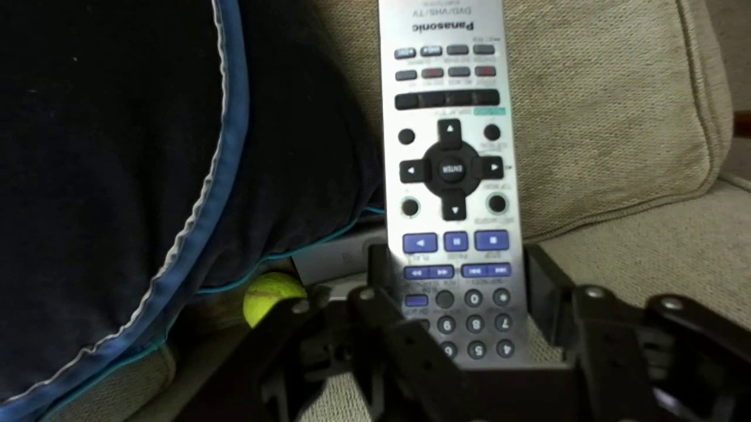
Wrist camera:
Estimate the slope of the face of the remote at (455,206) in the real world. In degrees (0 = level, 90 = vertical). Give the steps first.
Normal (right, down, forward): [-0.06, -0.12, -0.99]
Up: [-0.17, 0.25, -0.95]
Result: 22 degrees
